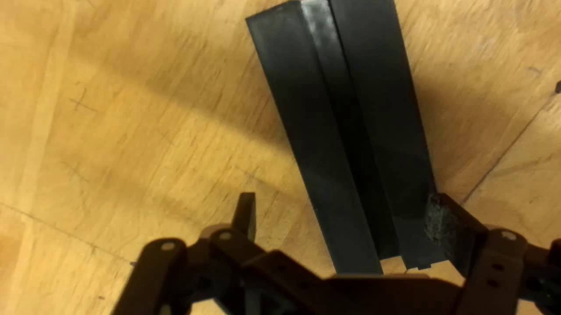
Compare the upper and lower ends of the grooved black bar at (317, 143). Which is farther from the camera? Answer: The lower end
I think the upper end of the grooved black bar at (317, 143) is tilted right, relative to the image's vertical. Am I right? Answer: Nope
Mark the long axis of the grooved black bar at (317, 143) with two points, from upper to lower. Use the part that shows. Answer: (273, 7) and (361, 278)
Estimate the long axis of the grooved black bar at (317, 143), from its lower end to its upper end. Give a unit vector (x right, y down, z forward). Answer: [-0.33, -0.90, -0.29]
